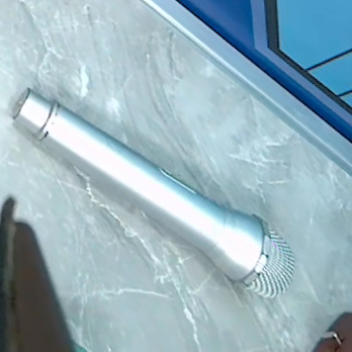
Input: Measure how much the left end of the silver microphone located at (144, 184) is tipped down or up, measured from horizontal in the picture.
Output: up by 34 deg
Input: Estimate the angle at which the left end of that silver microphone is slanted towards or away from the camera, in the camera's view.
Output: towards the camera by 22 deg
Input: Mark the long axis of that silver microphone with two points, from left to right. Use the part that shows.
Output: (19, 101) and (291, 282)
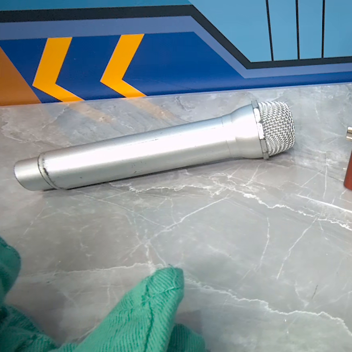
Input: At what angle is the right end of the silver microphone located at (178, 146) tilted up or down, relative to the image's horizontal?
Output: up by 12 deg
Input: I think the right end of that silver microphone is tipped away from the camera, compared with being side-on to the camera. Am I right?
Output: no
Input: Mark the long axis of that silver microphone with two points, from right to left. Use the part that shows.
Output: (293, 122) and (17, 180)
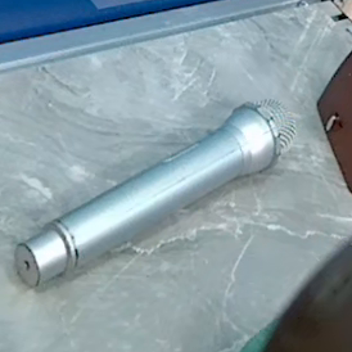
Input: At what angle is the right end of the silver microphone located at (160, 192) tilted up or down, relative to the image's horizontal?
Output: up by 30 deg
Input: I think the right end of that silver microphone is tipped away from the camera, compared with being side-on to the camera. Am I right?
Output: yes
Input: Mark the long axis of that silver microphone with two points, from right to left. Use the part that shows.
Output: (290, 115) and (18, 275)
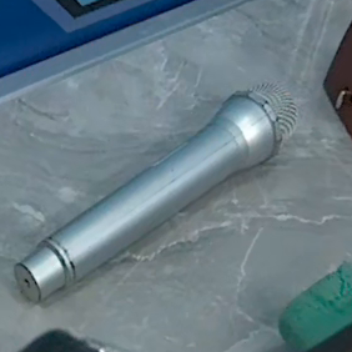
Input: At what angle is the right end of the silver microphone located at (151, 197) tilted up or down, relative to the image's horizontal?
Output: up by 36 deg
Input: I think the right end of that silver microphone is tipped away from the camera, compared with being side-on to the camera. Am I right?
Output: yes
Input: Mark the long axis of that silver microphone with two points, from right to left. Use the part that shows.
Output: (292, 96) and (18, 292)
